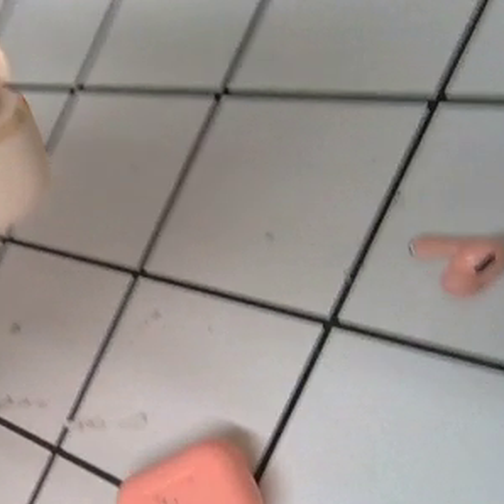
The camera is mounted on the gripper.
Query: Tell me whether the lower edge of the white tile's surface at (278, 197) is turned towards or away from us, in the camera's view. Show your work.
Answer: Normal (right, down, forward): x=-0.33, y=-0.43, z=-0.84
Result: towards
